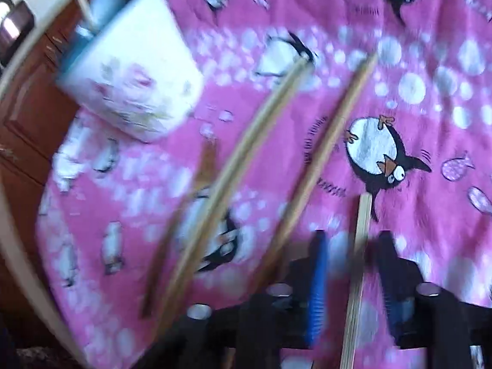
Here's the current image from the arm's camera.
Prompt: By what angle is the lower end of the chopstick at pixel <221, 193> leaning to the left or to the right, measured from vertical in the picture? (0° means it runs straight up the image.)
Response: 28° left

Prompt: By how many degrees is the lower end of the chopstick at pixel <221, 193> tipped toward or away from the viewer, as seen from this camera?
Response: 4° toward

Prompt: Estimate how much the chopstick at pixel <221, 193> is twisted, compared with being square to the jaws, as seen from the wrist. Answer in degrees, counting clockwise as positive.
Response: 28

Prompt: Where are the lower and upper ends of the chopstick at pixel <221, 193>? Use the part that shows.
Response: <160, 338> and <306, 58>

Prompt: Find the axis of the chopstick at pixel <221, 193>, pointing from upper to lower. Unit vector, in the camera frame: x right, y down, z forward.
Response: [-0.48, 0.87, -0.12]

